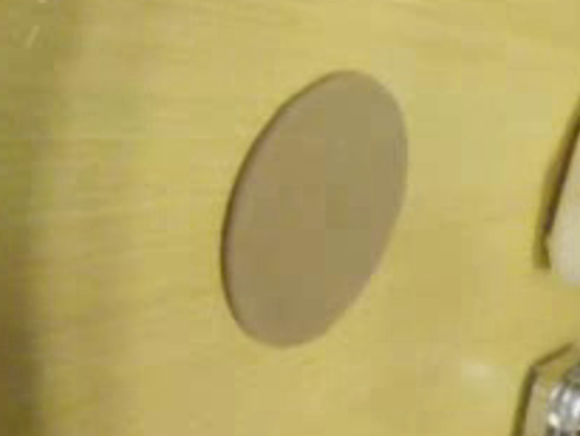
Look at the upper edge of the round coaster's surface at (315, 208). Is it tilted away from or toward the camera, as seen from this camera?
Toward the camera
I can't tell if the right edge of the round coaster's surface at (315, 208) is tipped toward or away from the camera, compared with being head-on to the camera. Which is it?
Away from the camera
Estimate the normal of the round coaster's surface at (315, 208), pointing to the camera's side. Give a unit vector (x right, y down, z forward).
(0.77, 0.33, -0.55)
